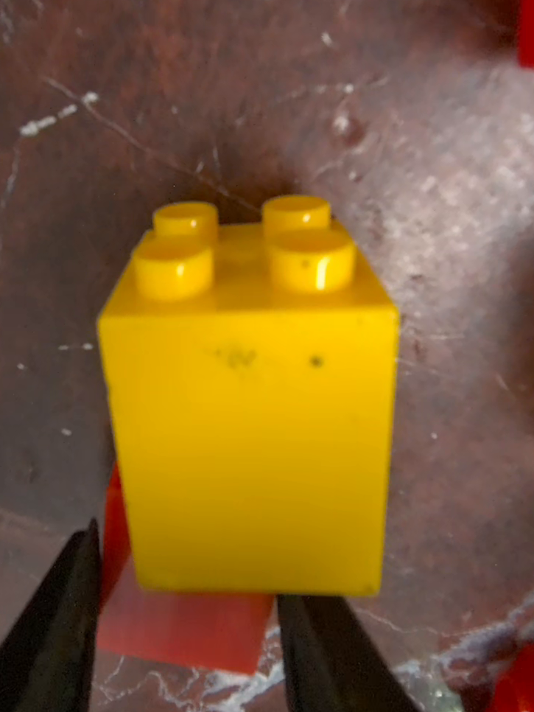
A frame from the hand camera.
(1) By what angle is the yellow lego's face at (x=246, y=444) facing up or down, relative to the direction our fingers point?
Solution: 5° up.
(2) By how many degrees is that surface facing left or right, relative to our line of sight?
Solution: 0°.
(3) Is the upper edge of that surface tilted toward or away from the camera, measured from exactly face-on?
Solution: Toward.
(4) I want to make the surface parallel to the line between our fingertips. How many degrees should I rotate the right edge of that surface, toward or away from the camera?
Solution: Turn it 6° away from the camera.
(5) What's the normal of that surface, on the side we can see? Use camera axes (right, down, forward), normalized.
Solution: x=0.04, y=0.50, z=-0.87
